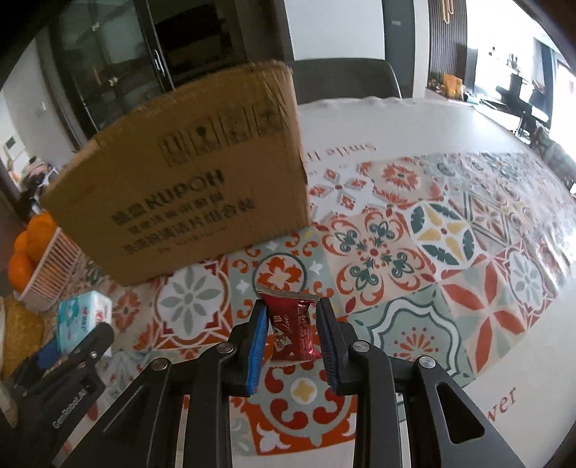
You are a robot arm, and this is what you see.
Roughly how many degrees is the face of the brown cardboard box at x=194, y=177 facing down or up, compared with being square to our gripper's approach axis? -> down by 37 degrees
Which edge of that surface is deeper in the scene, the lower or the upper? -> lower
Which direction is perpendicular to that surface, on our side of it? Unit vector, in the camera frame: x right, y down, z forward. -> x=0.27, y=0.72, z=-0.64
